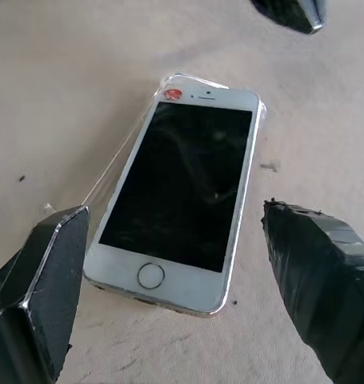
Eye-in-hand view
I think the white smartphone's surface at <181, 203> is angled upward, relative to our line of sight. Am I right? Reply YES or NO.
YES
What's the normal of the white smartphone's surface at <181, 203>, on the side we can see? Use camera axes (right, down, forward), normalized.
[0.02, -0.53, -0.85]
